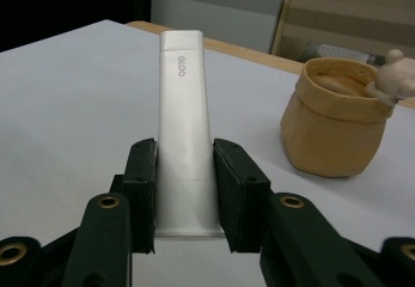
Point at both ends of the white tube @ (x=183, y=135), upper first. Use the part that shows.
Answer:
(x=181, y=30) and (x=185, y=238)
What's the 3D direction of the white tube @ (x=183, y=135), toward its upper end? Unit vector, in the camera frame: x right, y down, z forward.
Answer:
[-0.05, -0.92, 0.38]
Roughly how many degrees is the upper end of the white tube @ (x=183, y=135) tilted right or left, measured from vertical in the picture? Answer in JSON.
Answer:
{"direction": "left", "degrees": 1}
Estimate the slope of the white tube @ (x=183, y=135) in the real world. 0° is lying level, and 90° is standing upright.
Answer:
27 degrees
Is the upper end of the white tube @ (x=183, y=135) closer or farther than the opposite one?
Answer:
farther
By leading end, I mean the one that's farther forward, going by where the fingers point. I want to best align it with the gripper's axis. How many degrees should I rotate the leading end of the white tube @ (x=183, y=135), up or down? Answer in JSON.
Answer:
{"turn": "down", "degrees": 50}
